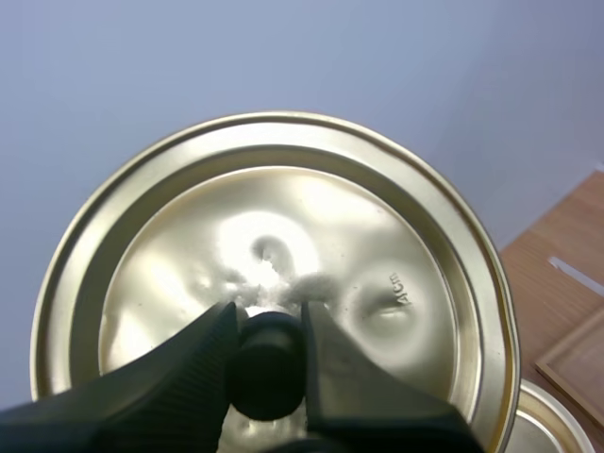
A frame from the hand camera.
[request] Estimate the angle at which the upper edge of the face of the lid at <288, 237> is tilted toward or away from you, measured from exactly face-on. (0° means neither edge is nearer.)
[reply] 4° away
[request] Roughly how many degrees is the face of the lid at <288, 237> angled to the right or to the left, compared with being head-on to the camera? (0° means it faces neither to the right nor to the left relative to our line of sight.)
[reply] 2° left
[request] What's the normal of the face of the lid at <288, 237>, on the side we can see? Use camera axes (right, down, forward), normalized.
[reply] [0.00, -0.09, -1.00]
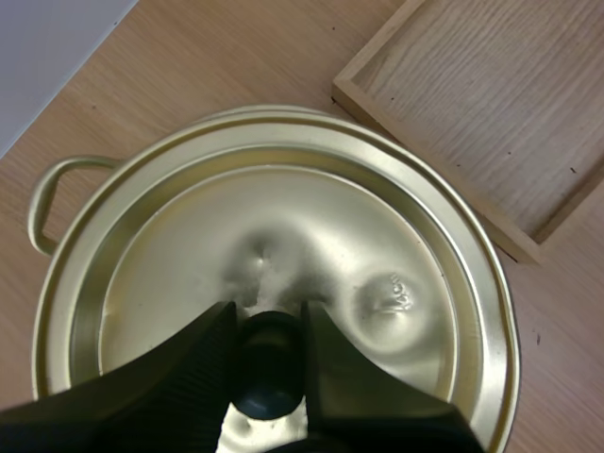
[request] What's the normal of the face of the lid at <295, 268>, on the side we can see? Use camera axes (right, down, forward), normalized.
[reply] [-0.06, 0.02, -1.00]
